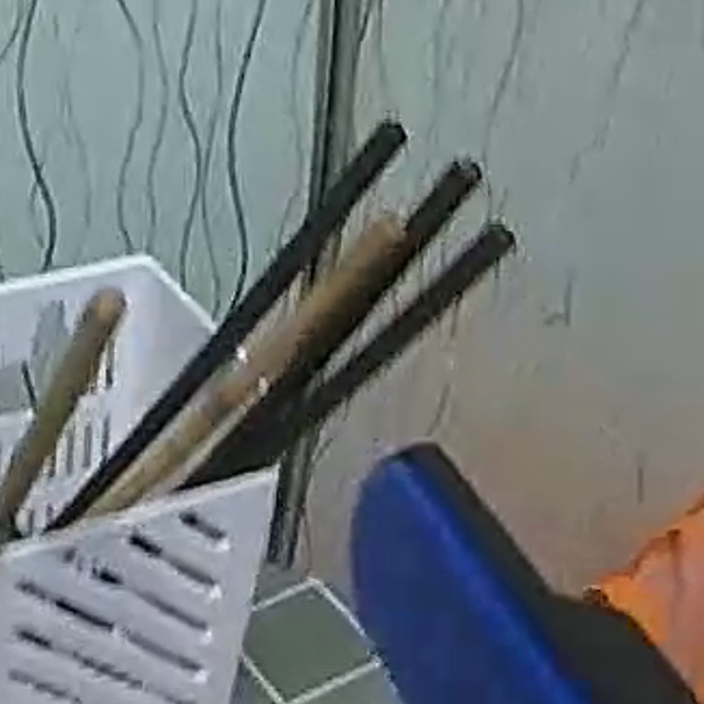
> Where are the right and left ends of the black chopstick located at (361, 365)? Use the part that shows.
(513, 235) and (204, 489)
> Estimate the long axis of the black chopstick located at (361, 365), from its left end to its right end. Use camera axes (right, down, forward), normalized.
[0.71, -0.57, -0.41]
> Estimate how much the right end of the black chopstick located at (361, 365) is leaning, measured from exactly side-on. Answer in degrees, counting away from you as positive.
-25
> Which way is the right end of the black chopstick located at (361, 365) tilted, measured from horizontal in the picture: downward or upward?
Up
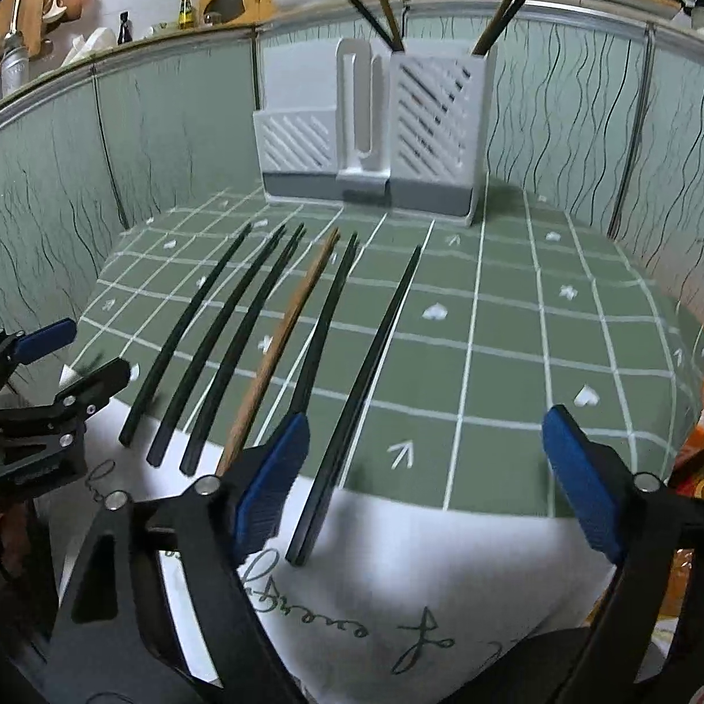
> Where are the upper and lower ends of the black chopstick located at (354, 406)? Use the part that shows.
(419, 246) and (295, 565)
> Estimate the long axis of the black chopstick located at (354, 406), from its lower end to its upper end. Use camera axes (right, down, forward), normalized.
[0.34, -0.72, 0.60]
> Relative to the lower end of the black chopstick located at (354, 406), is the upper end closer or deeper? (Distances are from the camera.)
Deeper
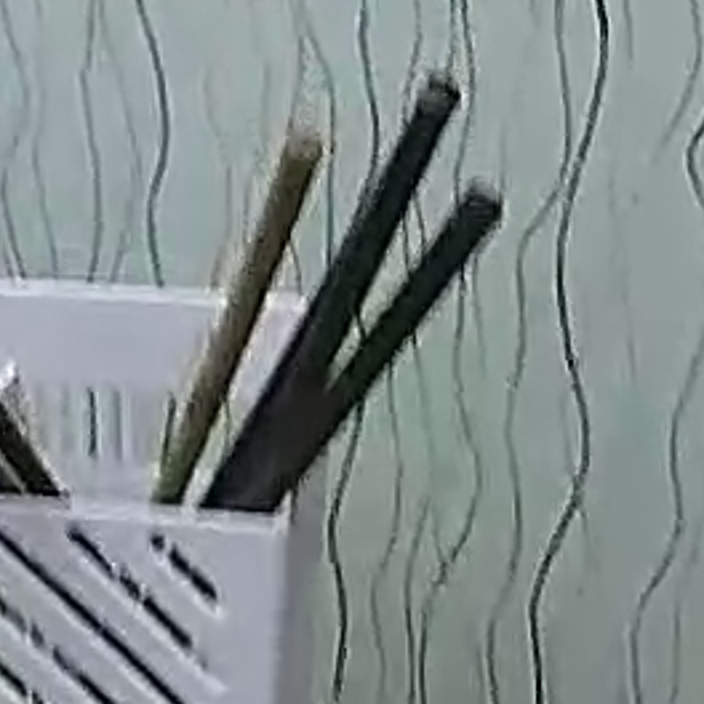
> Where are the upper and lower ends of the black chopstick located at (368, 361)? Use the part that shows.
(494, 193) and (239, 528)
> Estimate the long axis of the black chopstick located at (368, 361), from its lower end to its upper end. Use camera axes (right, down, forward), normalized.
[0.48, -0.63, -0.61]
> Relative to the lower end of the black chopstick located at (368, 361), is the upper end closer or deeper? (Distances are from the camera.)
Closer
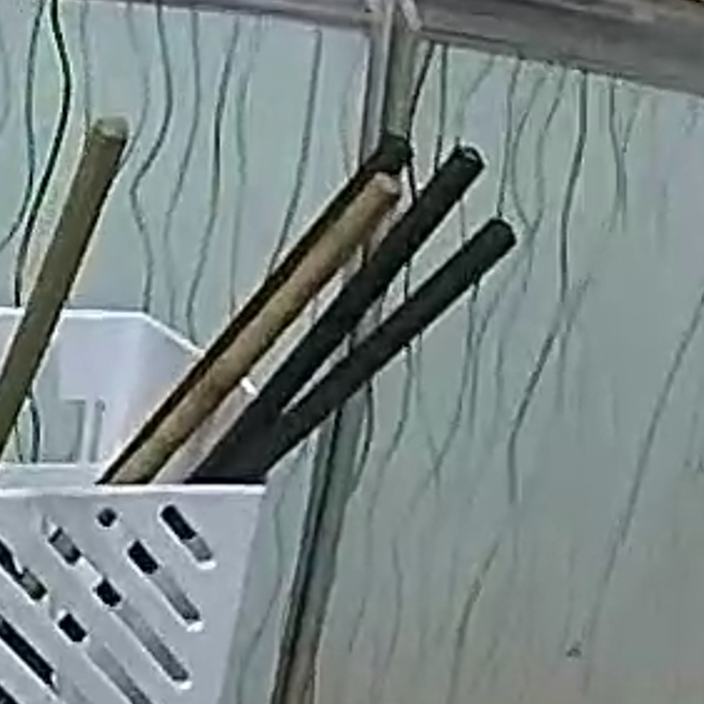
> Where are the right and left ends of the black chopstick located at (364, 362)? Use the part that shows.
(514, 230) and (212, 493)
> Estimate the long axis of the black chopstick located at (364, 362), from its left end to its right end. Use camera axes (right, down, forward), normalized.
[0.74, -0.64, -0.20]
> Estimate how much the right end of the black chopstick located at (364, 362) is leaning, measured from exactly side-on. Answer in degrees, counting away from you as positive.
-12
